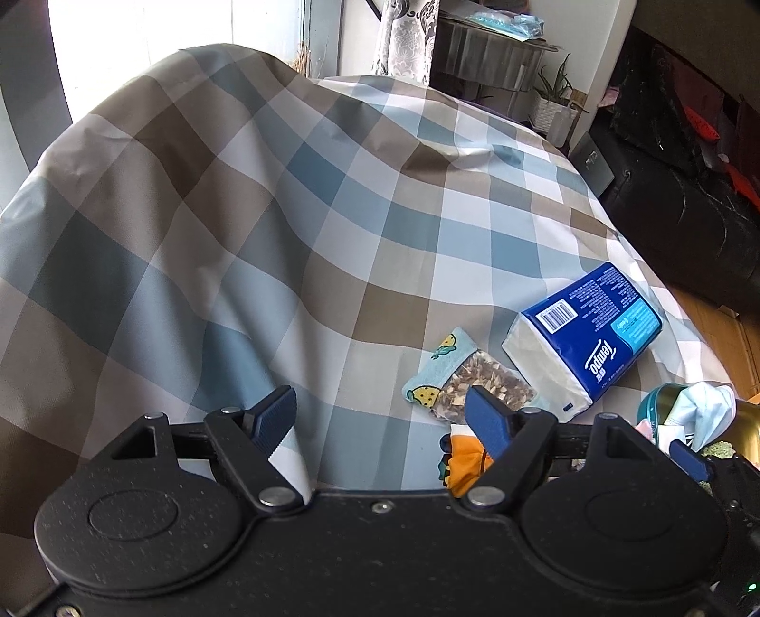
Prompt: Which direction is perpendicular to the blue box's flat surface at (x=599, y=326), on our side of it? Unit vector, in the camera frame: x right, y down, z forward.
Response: (0.09, -0.57, -0.82)

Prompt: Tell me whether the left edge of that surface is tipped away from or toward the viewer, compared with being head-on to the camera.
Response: toward

